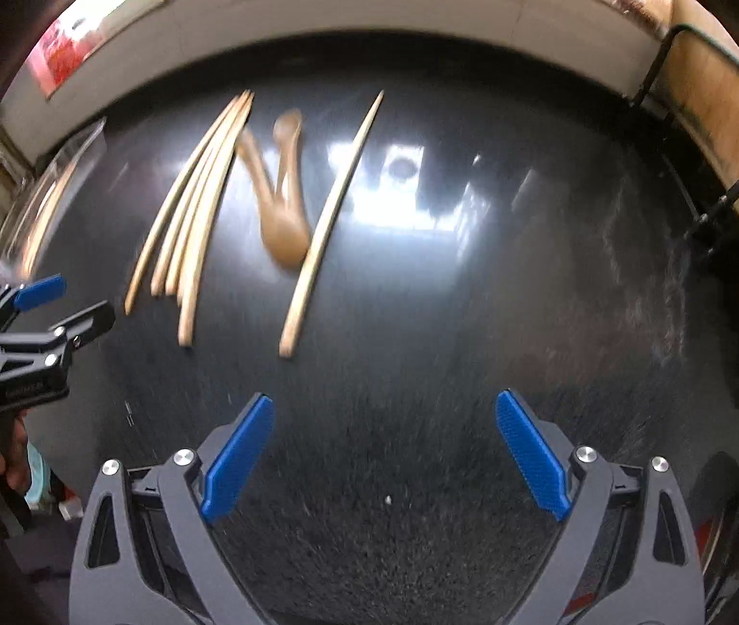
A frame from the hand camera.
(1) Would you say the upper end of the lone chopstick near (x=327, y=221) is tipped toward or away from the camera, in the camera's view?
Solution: Away
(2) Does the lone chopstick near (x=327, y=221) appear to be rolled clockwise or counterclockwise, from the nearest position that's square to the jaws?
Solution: Clockwise
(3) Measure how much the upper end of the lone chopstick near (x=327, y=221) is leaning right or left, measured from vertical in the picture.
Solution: Right by 21°
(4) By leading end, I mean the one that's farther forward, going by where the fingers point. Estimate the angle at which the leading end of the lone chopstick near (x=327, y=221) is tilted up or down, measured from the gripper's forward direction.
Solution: Up by 54°
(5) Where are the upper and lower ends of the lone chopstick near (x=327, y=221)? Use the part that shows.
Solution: (x=383, y=90) and (x=283, y=358)
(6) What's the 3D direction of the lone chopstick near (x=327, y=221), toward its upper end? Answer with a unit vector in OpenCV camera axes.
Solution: x=0.20, y=-0.91, z=0.36
